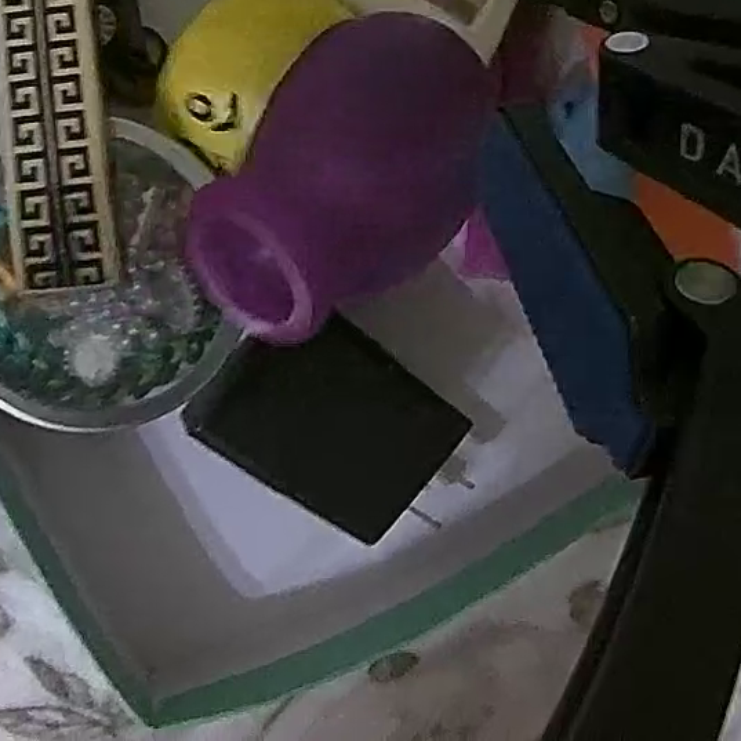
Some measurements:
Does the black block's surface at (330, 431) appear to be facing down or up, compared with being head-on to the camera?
down
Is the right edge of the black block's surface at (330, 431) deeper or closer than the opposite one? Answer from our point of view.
deeper
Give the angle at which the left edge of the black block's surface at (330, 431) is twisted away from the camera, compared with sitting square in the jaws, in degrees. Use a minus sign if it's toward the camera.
-8
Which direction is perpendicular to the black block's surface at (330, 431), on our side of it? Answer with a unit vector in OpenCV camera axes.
[0.30, 0.17, -0.94]
